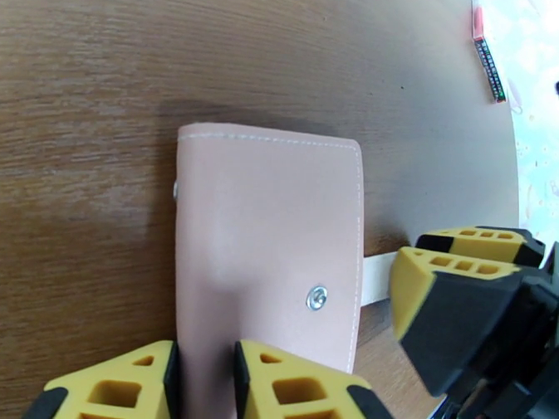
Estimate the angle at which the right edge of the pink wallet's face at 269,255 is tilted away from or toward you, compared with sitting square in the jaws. 25 degrees away
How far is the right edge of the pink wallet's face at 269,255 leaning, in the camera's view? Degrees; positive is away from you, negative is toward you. 35
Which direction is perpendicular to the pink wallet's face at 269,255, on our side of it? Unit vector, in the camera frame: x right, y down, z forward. x=0.60, y=0.04, z=-0.80
